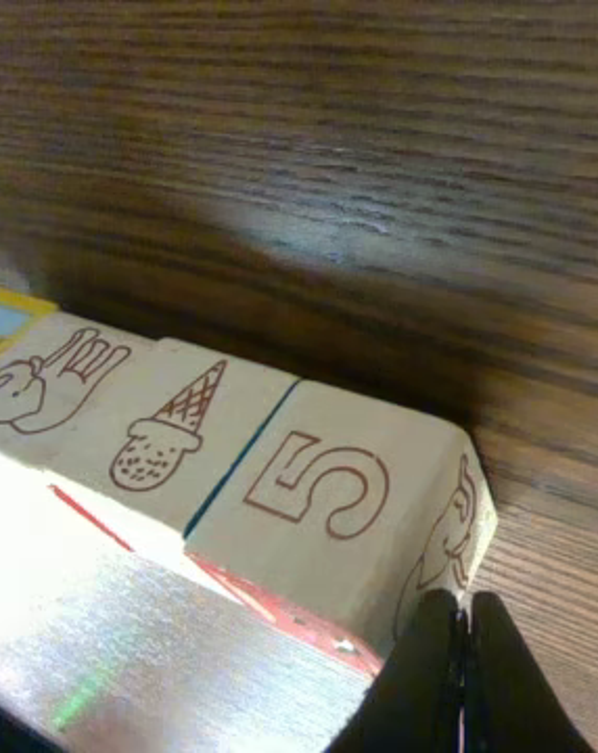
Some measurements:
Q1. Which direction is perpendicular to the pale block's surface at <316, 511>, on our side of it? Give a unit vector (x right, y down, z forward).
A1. [-0.33, -0.60, -0.73]

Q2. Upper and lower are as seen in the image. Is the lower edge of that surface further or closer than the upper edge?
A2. closer

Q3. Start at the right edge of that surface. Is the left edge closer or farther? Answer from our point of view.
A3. farther

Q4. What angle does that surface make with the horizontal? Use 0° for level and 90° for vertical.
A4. 68°

